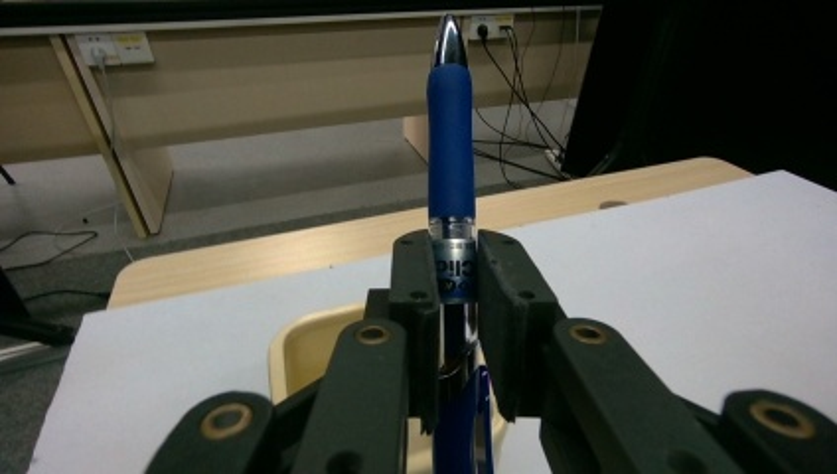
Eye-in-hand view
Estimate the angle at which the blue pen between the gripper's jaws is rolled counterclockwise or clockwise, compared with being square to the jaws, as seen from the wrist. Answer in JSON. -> {"direction": "counterclockwise", "degrees": 2}
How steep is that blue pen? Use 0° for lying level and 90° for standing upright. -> 48°
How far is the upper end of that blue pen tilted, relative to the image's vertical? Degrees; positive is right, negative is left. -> -2
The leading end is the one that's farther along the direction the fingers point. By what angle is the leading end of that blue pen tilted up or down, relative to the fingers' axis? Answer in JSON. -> {"direction": "up", "degrees": 65}
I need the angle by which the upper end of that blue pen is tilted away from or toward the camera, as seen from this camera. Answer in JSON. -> {"direction": "away", "degrees": 8}
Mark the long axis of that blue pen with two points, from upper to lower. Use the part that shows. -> x=446, y=16 and x=464, y=473
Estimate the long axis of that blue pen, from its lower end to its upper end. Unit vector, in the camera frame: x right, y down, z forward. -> [-0.03, -0.99, 0.12]
